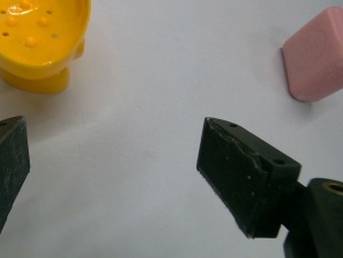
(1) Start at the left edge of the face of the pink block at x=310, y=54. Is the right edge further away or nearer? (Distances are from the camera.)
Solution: Nearer.
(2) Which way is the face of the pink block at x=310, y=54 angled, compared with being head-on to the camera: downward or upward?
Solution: Up.
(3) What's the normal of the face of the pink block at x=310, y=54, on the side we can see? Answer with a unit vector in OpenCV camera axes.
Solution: x=-0.88, y=-0.32, z=-0.35
